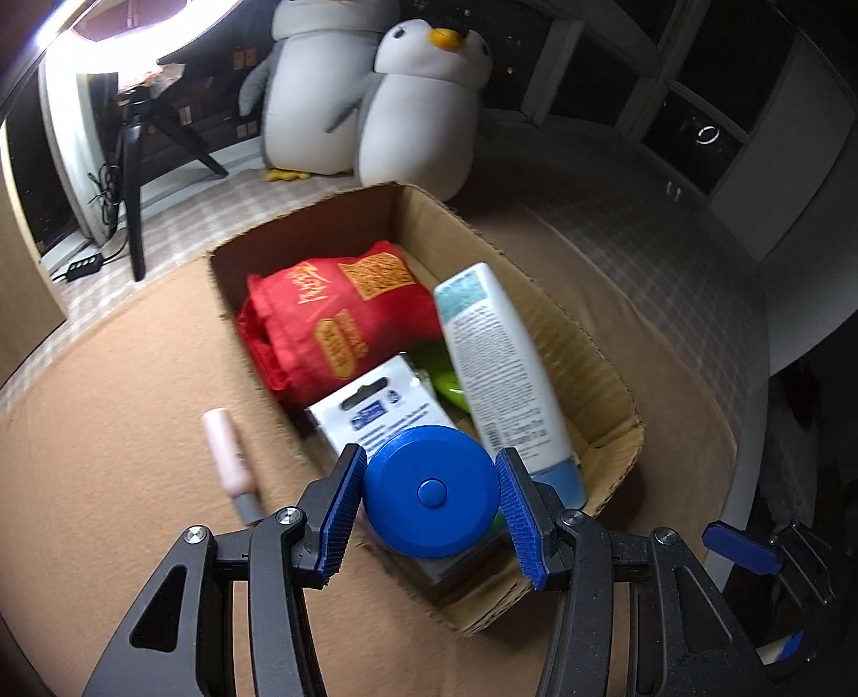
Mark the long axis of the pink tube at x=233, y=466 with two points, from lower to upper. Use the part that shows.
x=256, y=523 and x=215, y=408
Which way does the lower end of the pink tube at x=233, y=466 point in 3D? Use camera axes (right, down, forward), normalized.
(0.47, 0.83, -0.30)
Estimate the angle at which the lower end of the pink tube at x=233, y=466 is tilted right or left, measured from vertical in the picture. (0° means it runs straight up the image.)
right by 20°
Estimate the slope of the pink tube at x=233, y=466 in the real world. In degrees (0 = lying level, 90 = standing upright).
6°
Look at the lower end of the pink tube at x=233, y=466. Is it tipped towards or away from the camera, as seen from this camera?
towards
